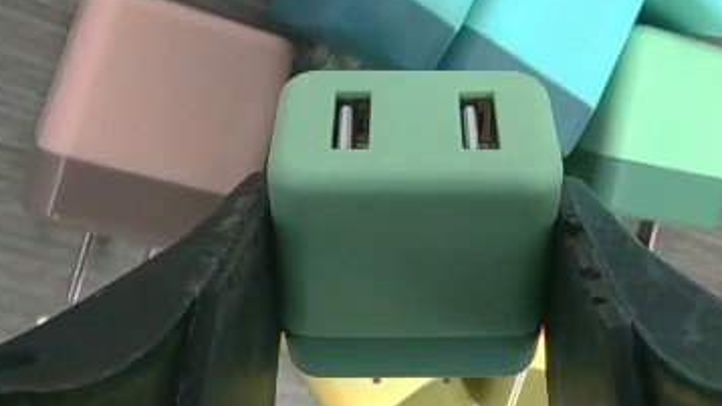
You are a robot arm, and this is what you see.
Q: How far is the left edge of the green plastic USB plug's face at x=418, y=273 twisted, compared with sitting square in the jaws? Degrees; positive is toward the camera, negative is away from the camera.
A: -2
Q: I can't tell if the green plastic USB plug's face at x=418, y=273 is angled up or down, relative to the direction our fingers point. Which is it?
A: Up
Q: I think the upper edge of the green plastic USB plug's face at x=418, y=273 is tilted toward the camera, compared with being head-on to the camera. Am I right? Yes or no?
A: Yes
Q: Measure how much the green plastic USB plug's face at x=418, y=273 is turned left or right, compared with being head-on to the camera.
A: 3° left
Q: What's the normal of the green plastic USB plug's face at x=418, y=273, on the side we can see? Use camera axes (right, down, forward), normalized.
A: [-0.09, 0.62, -0.78]
